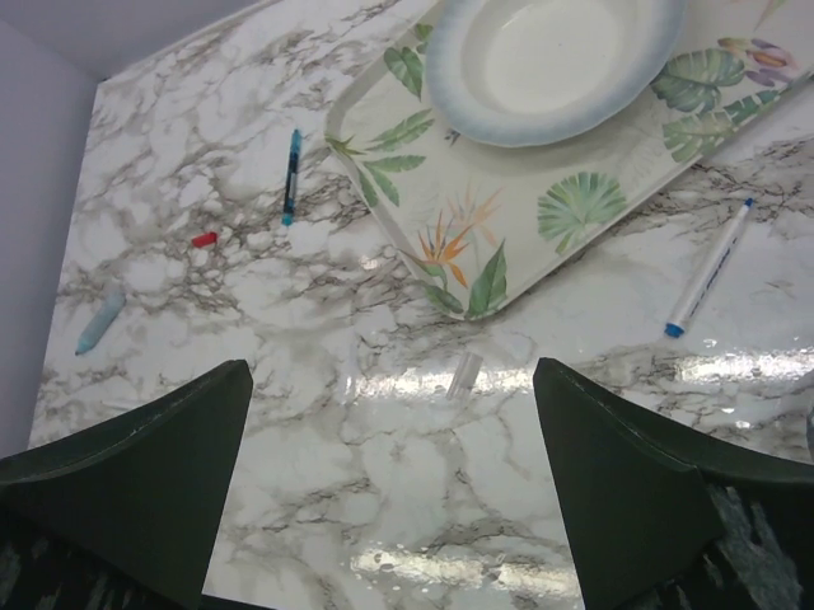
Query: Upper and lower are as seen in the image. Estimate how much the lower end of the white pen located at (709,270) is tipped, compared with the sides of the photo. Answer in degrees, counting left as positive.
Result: 31
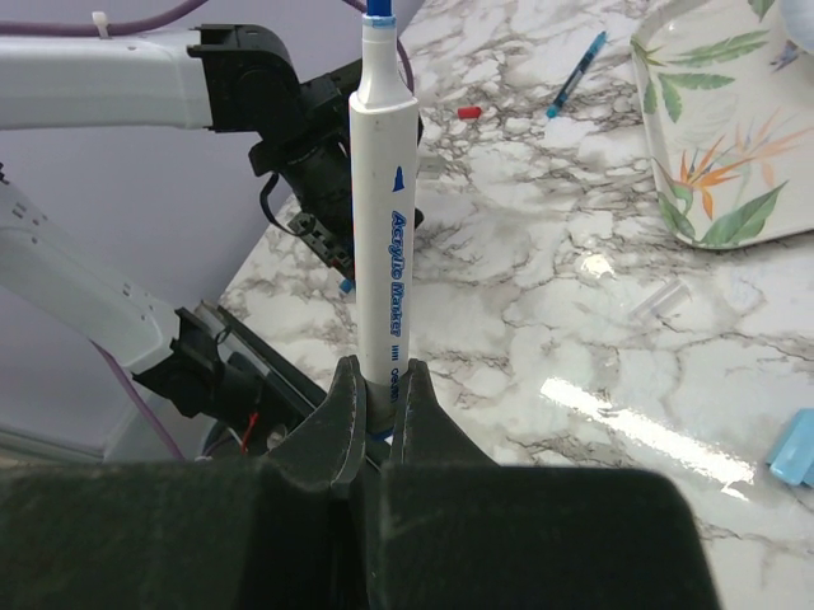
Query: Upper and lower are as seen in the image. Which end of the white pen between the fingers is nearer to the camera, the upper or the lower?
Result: the upper end
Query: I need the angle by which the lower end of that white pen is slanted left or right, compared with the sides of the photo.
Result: 0°
